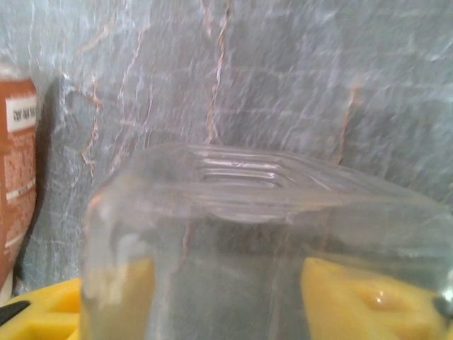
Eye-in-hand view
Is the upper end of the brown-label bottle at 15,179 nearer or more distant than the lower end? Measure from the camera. Nearer.
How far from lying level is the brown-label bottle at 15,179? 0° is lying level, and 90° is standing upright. 6 degrees.
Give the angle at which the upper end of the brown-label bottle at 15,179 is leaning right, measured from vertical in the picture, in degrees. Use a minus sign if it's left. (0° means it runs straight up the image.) 2
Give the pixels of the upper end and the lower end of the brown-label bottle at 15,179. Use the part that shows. 19,77 and 11,285
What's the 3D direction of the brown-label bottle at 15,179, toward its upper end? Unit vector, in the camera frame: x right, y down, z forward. x=0.30, y=-0.88, z=-0.36
